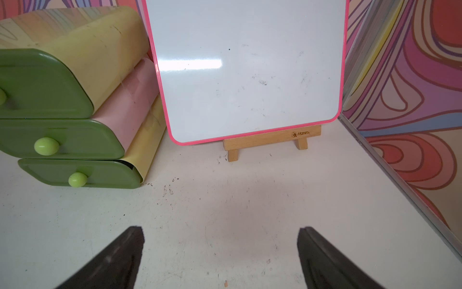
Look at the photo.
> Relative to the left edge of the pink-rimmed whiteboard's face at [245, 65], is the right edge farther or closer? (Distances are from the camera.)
farther
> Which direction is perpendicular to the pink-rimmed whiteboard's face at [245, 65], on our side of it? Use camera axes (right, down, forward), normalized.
(0.18, 0.28, -0.94)
